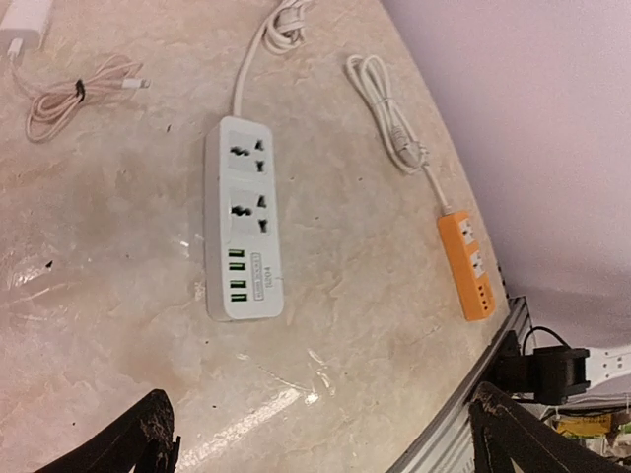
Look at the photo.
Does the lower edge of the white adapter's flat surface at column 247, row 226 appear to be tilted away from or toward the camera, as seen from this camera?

toward

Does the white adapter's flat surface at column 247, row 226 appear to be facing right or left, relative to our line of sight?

right

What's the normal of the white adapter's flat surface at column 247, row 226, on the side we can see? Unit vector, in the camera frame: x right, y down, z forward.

x=0.60, y=-0.24, z=-0.76

